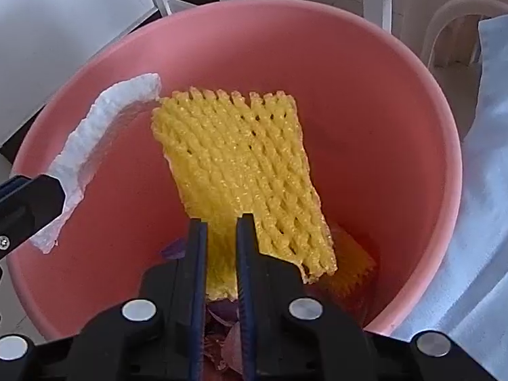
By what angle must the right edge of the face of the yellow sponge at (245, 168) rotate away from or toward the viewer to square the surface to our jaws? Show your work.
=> Normal (right, down, forward): [0.32, -0.40, -0.86]
Line between the fingertips: [1.00, 0.00, 0.09]
Result: turn it toward the viewer by 14 degrees
